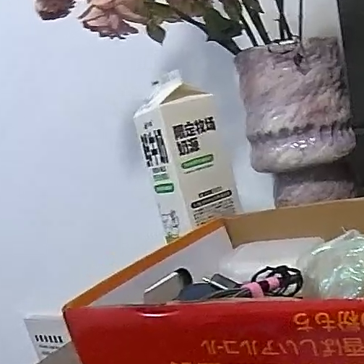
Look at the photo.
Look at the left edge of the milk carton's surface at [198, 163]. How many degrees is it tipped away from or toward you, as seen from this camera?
28° toward.
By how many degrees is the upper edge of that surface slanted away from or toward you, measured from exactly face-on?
5° away.
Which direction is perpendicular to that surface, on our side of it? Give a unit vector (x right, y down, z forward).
[0.44, -0.05, -0.89]
